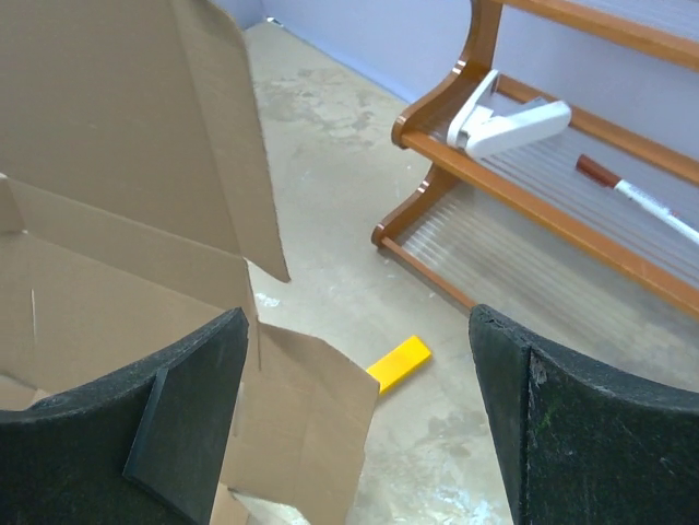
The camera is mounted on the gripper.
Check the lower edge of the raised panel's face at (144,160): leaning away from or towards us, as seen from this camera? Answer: away from us
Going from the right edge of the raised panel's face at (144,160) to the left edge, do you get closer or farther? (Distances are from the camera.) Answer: farther
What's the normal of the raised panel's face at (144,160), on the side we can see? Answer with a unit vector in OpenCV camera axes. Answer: (-0.41, 0.62, -0.67)
